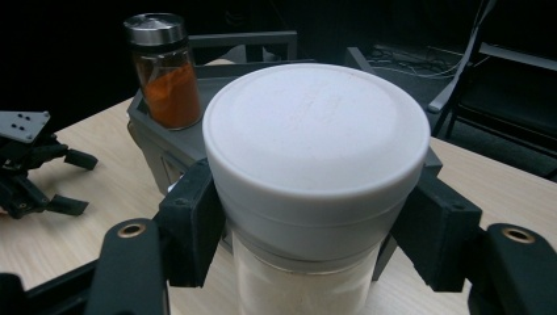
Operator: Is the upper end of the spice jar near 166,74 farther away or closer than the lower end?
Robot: closer
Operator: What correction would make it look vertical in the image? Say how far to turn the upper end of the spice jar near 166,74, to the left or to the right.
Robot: turn it 12 degrees right
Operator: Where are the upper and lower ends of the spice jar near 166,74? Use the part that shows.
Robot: 153,13 and 178,128
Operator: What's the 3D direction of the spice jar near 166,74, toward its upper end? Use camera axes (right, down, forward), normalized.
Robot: [0.01, -0.82, -0.57]
